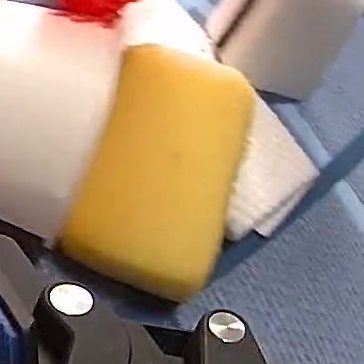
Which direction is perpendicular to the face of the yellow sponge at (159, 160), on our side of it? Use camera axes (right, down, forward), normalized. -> x=0.23, y=-0.31, z=-0.92
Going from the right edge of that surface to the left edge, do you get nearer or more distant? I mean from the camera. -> nearer
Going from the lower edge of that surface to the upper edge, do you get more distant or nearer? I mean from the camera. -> more distant
